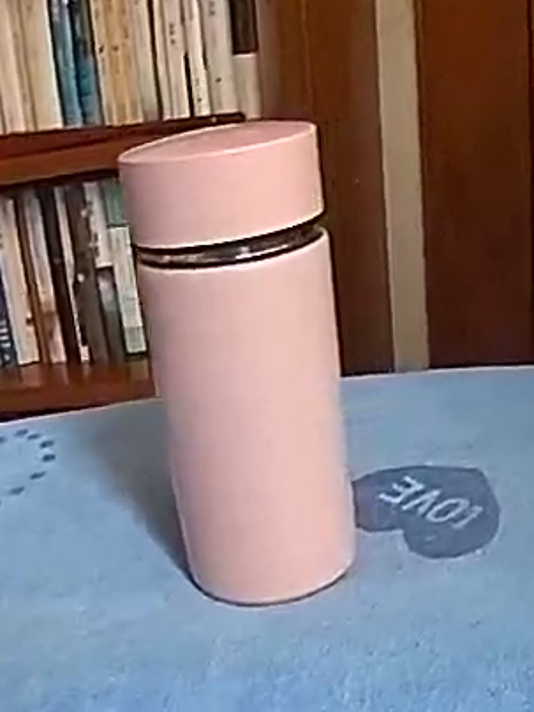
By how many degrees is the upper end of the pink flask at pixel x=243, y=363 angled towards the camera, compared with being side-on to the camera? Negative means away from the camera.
19
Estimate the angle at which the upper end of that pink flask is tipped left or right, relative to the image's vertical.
5° left.
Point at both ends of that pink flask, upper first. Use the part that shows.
x=224, y=123 and x=271, y=605
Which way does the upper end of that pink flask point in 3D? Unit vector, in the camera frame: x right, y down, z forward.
x=-0.09, y=-0.95, z=-0.31
